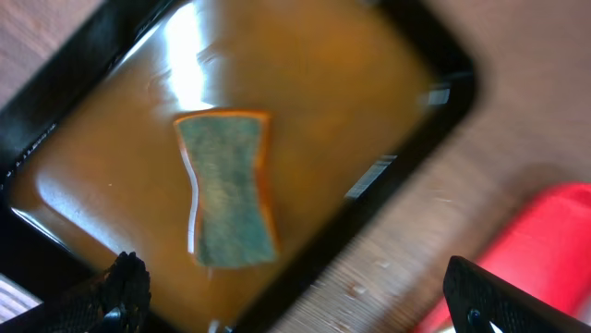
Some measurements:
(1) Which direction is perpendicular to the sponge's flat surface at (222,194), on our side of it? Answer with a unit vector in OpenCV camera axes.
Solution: x=0.11, y=0.12, z=-0.99
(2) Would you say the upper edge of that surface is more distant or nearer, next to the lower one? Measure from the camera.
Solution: nearer
